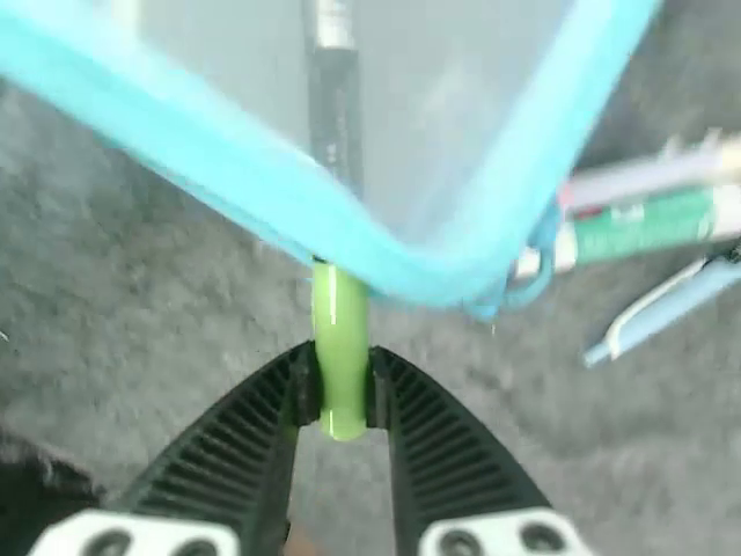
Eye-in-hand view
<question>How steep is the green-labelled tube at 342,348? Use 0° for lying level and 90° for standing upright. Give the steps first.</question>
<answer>Ends: upper 338,261; lower 346,440
Axis, lower to upper (right, down, forward): x=-0.02, y=-0.94, z=-0.35
Up: x=-0.03, y=0.40, z=-0.91
Result: 3°</answer>
